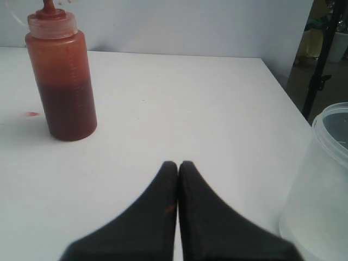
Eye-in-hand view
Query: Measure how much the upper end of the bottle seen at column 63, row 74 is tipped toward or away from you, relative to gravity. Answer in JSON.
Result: {"direction": "away", "degrees": 1}
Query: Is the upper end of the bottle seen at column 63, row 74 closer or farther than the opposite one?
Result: closer
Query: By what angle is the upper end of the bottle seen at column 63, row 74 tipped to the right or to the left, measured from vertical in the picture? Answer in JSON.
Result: {"direction": "left", "degrees": 12}
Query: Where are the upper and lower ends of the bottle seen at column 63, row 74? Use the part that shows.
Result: column 47, row 0 and column 76, row 139
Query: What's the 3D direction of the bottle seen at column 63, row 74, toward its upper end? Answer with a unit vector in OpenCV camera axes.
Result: x=0.05, y=-0.80, z=-0.60
